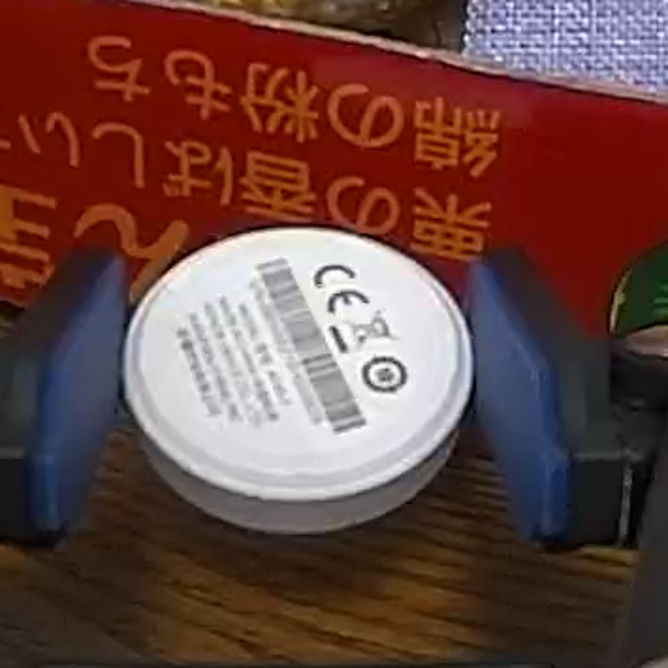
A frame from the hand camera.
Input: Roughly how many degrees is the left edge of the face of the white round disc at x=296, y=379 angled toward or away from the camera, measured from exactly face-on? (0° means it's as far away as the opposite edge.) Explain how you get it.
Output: Normal (right, down, forward): x=0.06, y=-0.61, z=-0.79
Result: toward the camera by 3 deg
